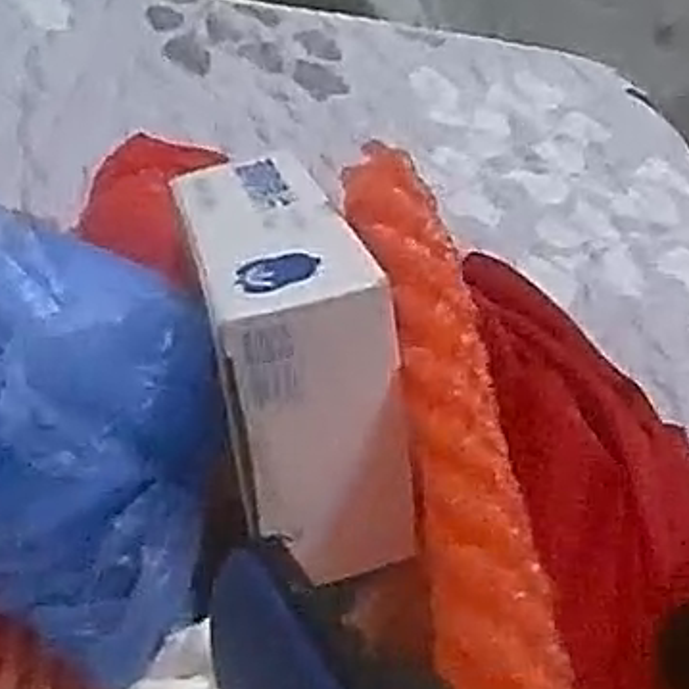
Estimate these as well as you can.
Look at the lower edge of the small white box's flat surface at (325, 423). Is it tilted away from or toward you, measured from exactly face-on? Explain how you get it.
Normal (right, down, forward): x=0.25, y=0.34, z=-0.91
Result: Away from me
